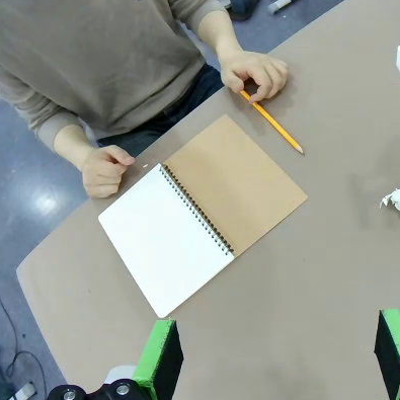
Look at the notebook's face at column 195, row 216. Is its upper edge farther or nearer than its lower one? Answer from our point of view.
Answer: farther
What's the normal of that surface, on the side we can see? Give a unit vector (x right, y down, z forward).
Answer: [-0.30, -0.36, -0.88]
